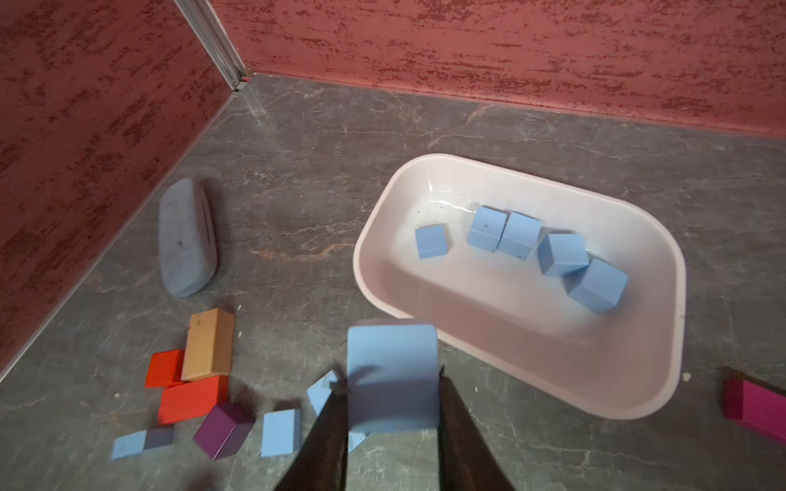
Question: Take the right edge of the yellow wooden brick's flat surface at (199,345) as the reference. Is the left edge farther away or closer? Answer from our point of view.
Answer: farther away

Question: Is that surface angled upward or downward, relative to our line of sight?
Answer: upward

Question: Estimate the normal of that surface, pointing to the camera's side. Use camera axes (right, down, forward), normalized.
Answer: x=-0.12, y=-0.46, z=-0.88

